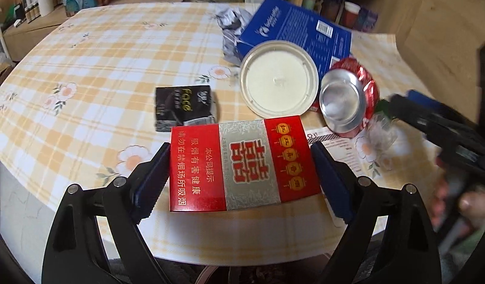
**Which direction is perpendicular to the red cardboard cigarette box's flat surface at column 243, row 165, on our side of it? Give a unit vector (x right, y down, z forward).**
(0.02, -0.40, -0.92)

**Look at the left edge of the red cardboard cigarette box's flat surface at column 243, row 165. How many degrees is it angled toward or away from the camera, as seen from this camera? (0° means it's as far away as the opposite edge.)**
Toward the camera by 2 degrees

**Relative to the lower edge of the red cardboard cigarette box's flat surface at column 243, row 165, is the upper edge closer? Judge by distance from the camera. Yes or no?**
No

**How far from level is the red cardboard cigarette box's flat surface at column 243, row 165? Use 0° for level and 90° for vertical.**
11 degrees

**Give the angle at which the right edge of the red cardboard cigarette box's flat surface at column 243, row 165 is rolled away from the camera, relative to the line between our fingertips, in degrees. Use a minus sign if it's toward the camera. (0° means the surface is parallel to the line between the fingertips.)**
0

